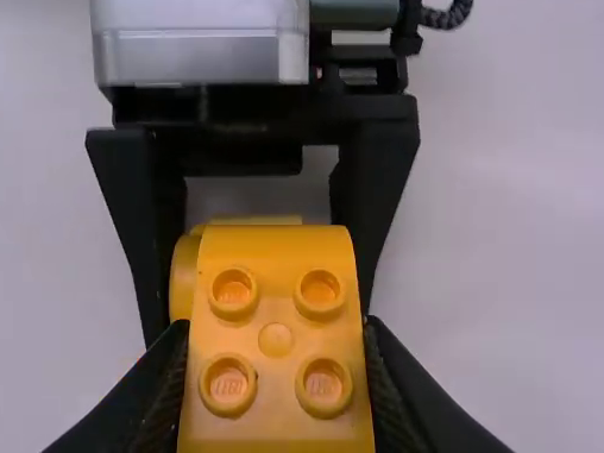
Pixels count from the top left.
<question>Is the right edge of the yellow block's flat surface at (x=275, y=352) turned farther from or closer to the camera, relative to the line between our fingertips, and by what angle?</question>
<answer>2 degrees closer</answer>
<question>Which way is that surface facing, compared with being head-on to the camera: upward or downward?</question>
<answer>up</answer>
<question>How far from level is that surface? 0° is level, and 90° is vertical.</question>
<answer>5 degrees</answer>
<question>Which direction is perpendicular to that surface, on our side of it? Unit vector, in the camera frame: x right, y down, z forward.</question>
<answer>x=0.01, y=-0.46, z=-0.89</answer>
